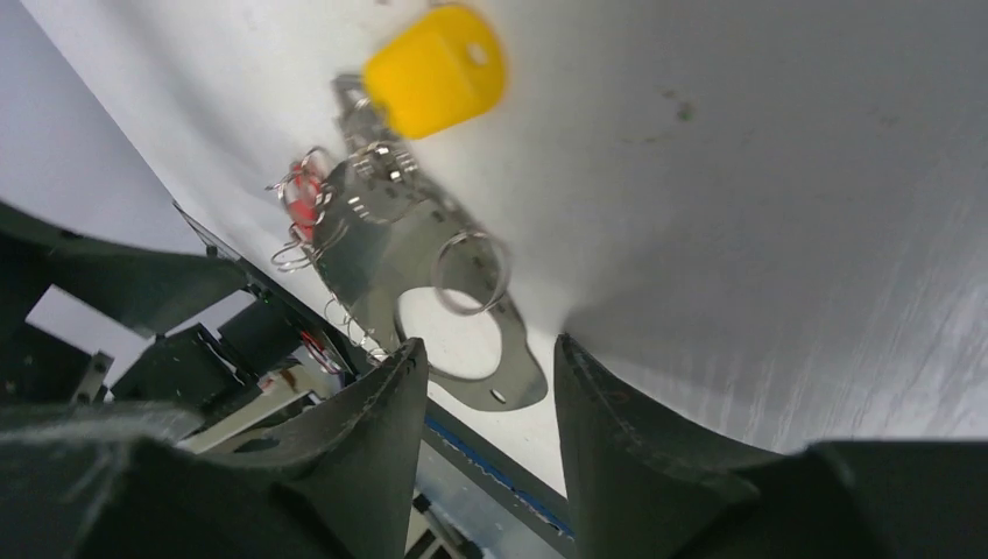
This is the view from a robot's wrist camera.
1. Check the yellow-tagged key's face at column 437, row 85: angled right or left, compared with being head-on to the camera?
Left.
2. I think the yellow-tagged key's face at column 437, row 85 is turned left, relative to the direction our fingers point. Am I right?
Yes.
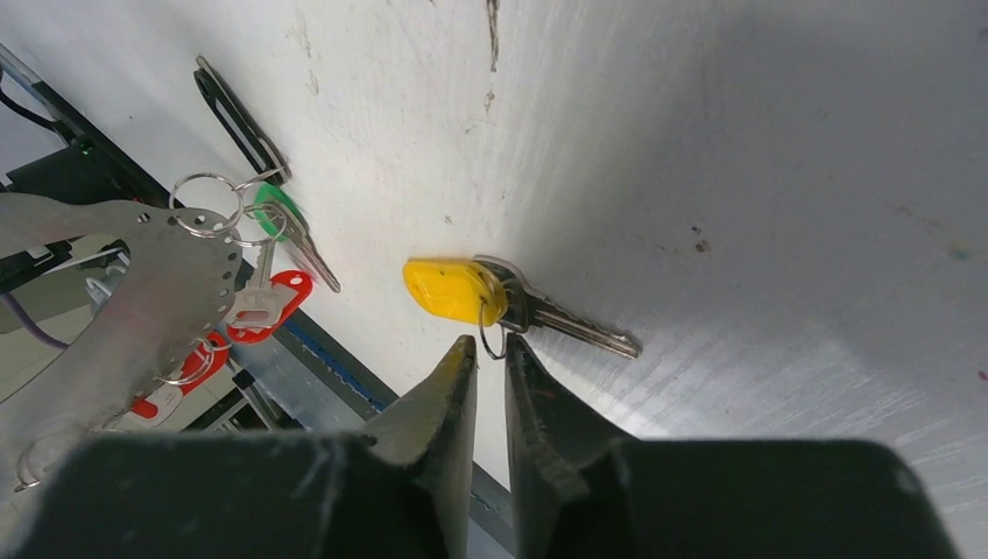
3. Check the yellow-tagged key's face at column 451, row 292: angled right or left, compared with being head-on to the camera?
Left.
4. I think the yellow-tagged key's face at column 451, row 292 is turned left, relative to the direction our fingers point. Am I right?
Yes.
